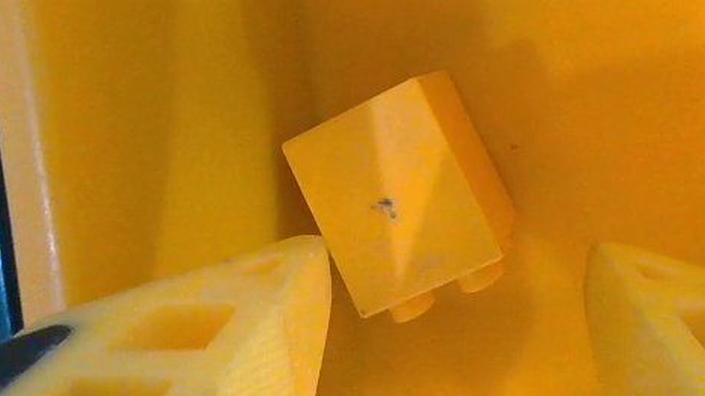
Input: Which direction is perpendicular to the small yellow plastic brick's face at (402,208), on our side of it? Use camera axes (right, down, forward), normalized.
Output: (-0.35, 0.26, -0.90)
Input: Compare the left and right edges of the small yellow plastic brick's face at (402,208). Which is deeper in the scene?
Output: left
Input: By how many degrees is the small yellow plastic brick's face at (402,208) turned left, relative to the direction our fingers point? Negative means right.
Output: 11
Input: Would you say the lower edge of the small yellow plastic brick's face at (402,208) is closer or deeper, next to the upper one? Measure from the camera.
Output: deeper
